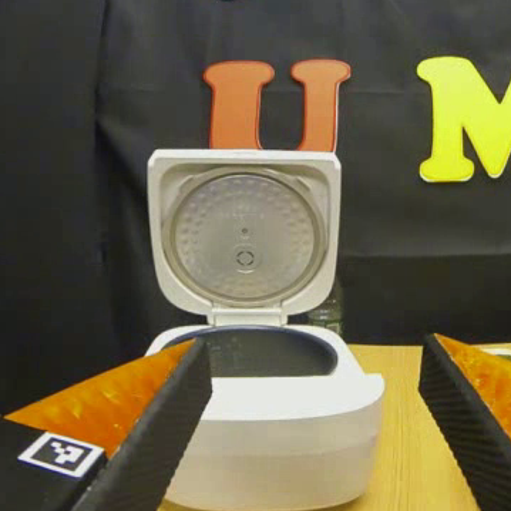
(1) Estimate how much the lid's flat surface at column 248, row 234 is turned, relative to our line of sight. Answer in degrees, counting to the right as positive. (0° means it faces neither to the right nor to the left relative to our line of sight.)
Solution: -1
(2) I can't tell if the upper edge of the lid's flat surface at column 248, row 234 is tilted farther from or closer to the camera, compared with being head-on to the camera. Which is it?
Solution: closer
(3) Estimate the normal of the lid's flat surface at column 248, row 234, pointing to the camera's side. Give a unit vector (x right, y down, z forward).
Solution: [0.01, 0.39, -0.92]
